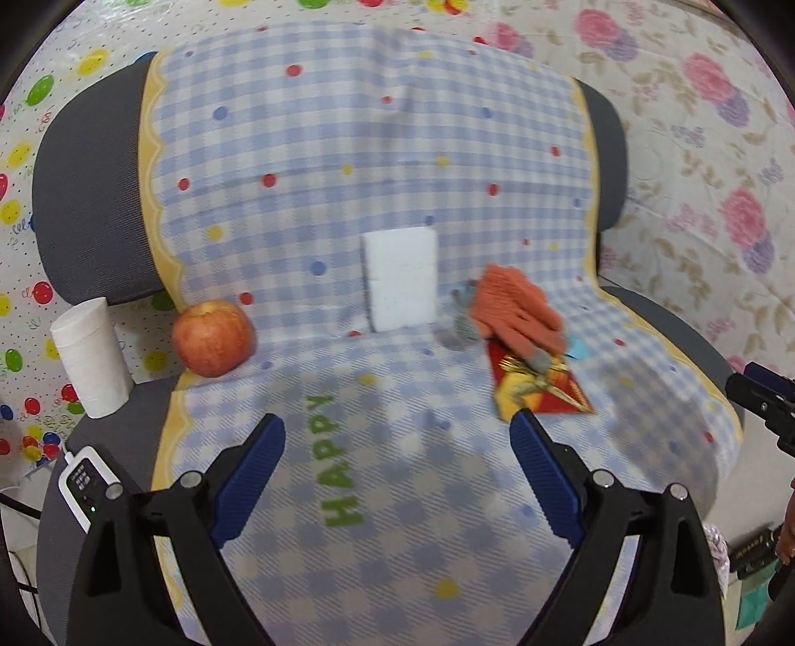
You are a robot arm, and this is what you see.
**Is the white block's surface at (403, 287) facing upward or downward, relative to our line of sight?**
downward

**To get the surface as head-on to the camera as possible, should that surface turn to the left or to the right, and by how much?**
turn it to the left by 16 degrees

